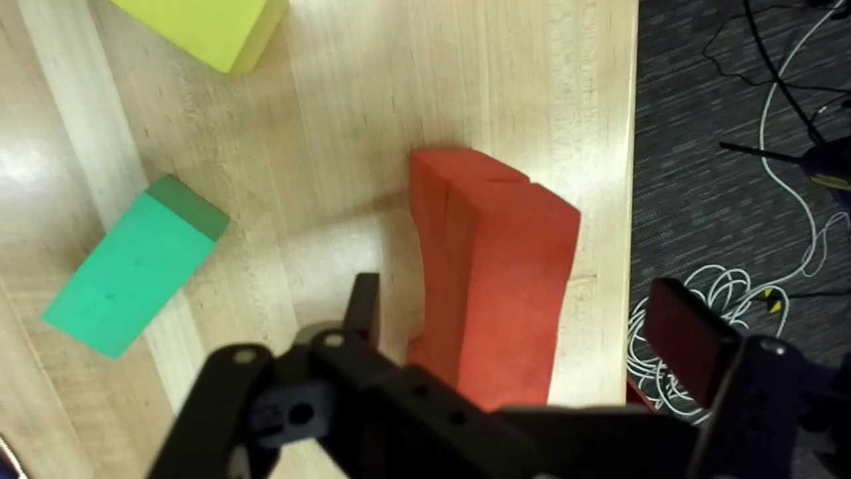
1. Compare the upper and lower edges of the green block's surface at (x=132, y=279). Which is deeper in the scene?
lower
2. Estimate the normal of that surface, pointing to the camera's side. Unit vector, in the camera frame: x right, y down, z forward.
[0.21, 0.38, -0.90]
